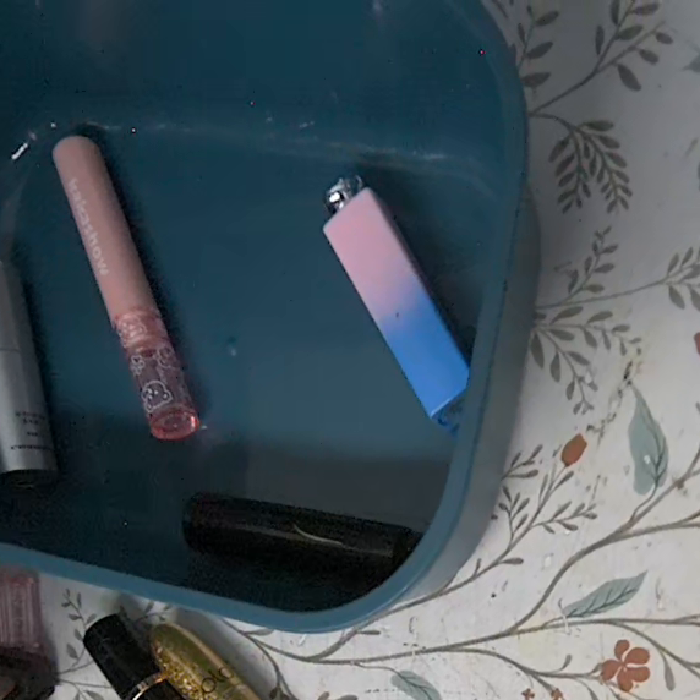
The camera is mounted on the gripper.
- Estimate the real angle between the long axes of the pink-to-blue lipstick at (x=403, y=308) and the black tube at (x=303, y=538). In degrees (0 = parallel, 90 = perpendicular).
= 52°
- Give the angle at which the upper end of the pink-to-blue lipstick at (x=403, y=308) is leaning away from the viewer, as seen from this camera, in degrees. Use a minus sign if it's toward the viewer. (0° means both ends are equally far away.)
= 23
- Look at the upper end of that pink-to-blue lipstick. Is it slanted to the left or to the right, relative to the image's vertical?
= to the left
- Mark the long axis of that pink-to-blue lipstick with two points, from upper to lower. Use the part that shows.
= (x=335, y=184) and (x=463, y=419)
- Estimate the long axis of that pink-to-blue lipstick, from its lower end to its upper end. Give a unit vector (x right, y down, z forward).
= x=-0.47, y=-0.79, z=0.38
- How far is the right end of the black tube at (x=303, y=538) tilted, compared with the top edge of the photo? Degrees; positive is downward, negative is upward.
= 8
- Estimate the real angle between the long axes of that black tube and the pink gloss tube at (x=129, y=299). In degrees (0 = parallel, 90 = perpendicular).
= 60°
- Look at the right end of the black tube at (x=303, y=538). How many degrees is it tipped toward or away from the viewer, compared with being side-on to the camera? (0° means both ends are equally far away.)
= toward the viewer by 31°
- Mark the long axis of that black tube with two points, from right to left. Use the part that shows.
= (x=416, y=554) and (x=183, y=521)
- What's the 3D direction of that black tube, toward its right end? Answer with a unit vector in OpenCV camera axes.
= x=0.89, y=0.03, z=-0.46
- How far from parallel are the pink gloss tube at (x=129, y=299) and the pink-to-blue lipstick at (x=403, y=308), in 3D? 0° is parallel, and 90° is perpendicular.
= 9°
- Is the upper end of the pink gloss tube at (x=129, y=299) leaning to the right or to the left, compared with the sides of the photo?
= to the left
